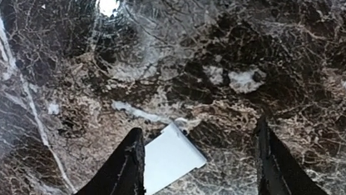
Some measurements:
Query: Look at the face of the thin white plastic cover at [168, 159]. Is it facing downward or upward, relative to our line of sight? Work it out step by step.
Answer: Normal (right, down, forward): (-0.25, 0.21, -0.94)
Result: down
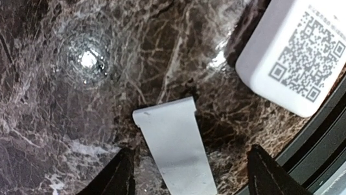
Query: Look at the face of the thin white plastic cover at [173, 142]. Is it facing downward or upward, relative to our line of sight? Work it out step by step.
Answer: Normal (right, down, forward): (0.05, 0.43, -0.90)
Result: down
